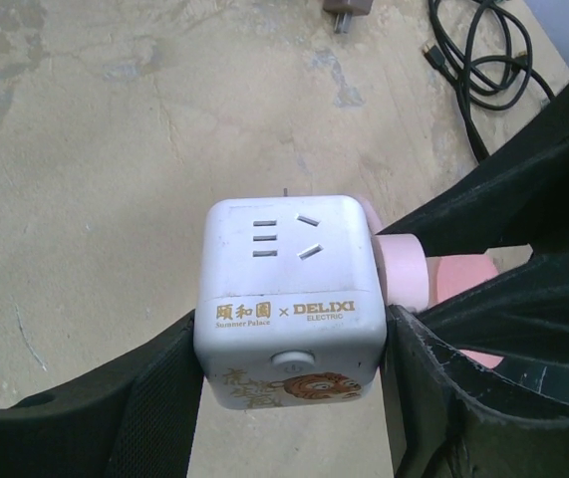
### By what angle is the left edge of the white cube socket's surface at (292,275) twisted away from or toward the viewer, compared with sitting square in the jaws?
Toward the viewer by 2°.

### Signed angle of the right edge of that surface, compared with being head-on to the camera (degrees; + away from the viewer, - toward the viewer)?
-1

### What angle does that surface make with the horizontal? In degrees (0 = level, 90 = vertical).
34°.

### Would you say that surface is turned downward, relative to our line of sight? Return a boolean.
False

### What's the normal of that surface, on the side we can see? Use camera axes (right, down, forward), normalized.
[-0.03, -0.60, -0.80]

